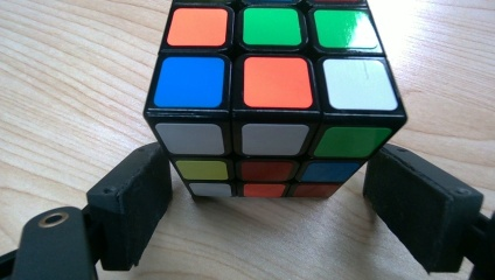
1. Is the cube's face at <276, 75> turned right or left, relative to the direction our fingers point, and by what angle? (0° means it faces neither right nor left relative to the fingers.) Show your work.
Normal (right, down, forward): x=0.01, y=-0.45, z=-0.89
Fingers: x=-0.01, y=-0.29, z=0.96
Result: 0 deg
